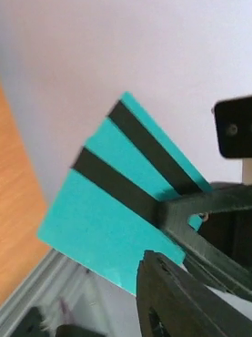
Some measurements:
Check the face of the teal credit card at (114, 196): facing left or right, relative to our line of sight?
Right
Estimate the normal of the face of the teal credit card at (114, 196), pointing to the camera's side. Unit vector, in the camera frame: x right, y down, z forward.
(0.61, -0.01, -0.79)
